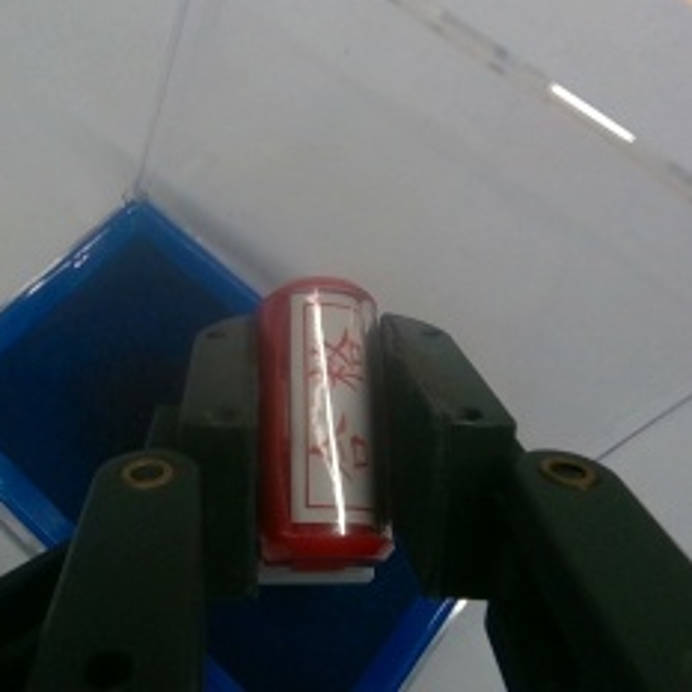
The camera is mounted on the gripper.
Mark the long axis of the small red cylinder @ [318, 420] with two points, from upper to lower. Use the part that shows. [314, 278] and [322, 569]
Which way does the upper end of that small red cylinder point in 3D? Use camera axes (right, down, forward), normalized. (-0.04, -0.92, 0.38)
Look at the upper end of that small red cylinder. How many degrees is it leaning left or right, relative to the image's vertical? left by 2°
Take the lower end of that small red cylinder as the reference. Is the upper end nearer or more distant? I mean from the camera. more distant
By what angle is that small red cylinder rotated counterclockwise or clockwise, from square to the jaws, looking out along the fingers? 0°
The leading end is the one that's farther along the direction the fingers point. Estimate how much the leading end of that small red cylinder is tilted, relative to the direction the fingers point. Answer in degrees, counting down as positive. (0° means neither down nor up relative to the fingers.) -49
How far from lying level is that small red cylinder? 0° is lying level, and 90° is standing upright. 1°
